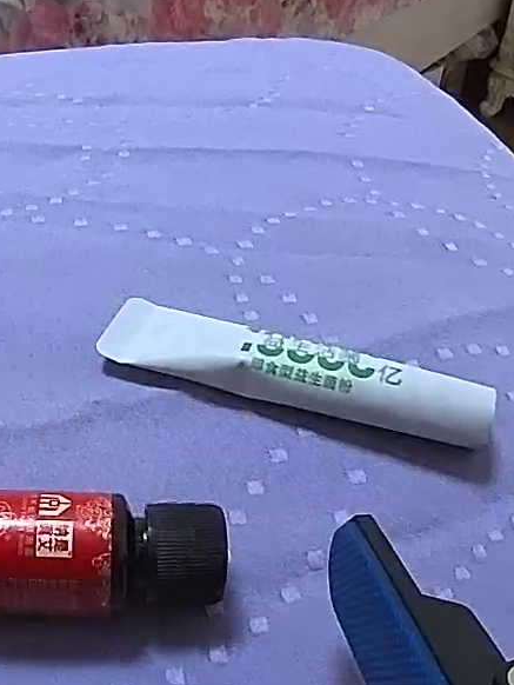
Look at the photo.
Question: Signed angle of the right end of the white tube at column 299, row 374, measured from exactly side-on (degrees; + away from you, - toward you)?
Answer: -8

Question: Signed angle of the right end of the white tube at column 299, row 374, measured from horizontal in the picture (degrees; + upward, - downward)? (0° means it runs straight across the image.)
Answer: -13

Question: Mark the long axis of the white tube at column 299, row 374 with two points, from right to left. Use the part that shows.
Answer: column 495, row 421 and column 101, row 327

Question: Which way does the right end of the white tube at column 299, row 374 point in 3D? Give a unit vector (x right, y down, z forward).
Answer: [0.96, 0.22, -0.19]

